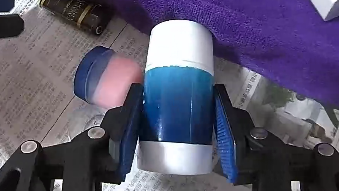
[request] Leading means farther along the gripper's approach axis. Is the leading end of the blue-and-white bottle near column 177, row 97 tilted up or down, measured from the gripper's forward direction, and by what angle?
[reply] 47° up
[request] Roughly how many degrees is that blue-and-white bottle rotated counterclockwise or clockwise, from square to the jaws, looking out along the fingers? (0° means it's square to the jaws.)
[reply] 4° clockwise
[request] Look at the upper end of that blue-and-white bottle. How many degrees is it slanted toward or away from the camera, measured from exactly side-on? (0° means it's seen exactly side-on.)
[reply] 13° away from the camera
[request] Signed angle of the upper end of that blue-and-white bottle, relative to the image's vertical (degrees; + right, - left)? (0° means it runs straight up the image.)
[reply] 3
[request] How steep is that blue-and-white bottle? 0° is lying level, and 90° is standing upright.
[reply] 3°
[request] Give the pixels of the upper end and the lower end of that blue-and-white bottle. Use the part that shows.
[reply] column 182, row 20 and column 173, row 174
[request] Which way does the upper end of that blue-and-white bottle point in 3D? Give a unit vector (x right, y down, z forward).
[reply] (0.07, -0.98, 0.20)
